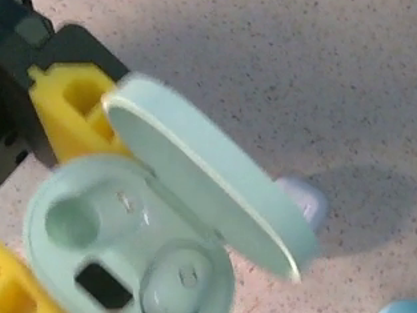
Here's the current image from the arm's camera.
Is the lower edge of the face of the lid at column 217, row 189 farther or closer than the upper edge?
Farther.
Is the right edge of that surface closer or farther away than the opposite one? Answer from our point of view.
Closer.
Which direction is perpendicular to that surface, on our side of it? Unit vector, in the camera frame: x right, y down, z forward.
x=-0.66, y=0.69, z=-0.30
